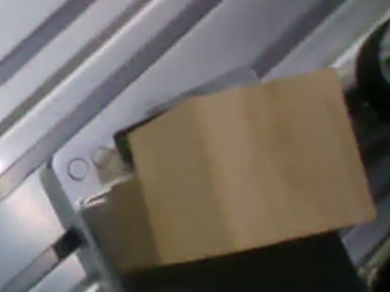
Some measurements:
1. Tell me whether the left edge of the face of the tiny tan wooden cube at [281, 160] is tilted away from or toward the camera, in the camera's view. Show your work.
Normal (right, down, forward): [0.43, -0.20, -0.88]
Result: toward the camera
